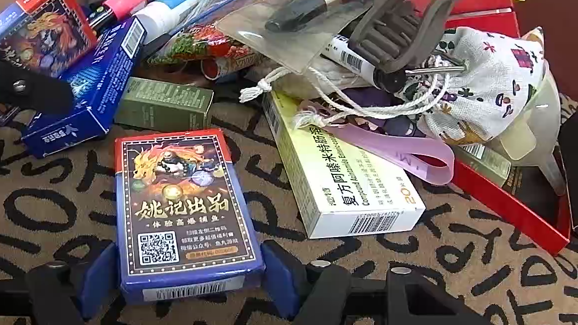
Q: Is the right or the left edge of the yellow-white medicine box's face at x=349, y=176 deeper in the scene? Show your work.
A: Normal (right, down, forward): (0.24, -0.73, -0.64)
Result: The right edge
